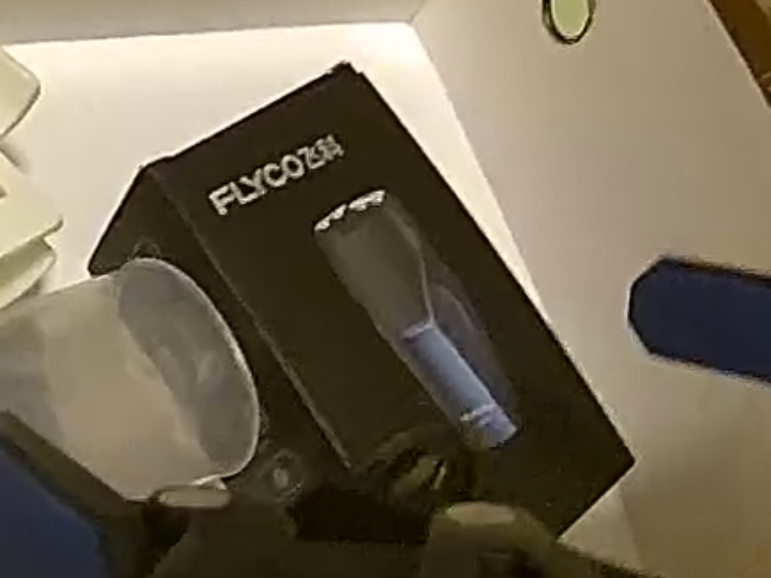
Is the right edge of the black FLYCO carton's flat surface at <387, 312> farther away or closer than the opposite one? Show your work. Normal (right, down, forward): x=0.49, y=-0.48, z=-0.73
Result: Farther away.
